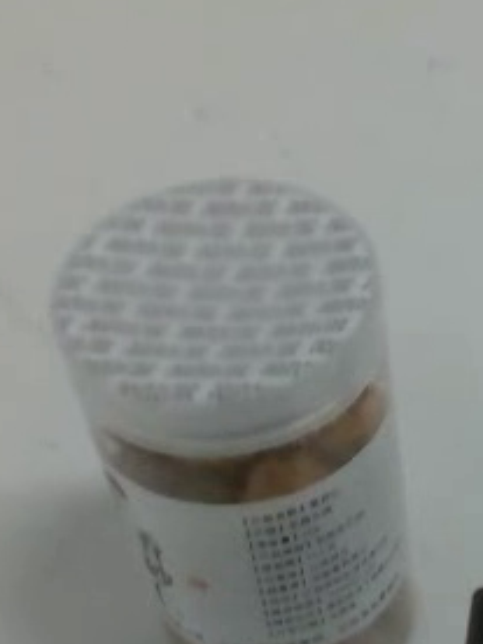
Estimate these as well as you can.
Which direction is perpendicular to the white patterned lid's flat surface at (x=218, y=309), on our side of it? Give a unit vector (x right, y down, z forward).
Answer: x=-0.14, y=-0.70, z=-0.70
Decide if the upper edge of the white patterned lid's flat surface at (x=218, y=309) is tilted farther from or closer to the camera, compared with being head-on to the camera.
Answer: farther from the camera
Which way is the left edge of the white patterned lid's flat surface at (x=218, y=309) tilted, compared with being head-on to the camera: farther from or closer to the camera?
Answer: farther from the camera
